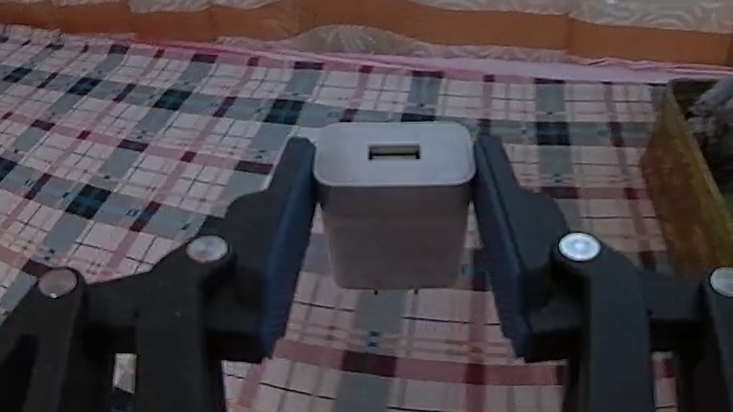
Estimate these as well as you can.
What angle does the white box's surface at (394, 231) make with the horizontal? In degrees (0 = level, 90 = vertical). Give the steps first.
Normal (right, down, forward): (-0.05, 0.77, -0.64)
Up: (-0.04, -0.69, -0.72)
Result: 86°.
